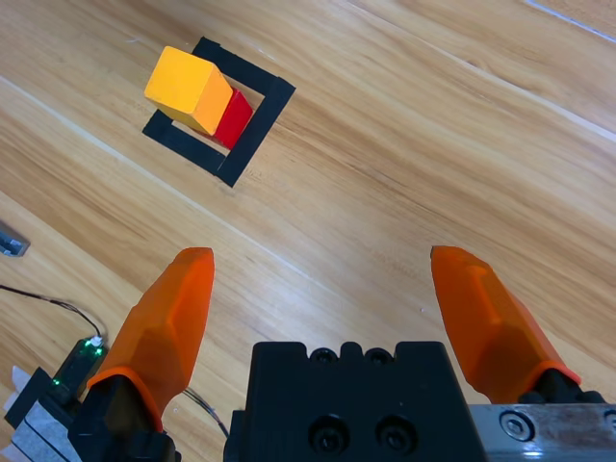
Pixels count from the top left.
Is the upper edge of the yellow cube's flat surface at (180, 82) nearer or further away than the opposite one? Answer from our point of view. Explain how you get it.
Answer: Normal (right, down, forward): (-0.14, -0.11, -0.98)
Result: further away
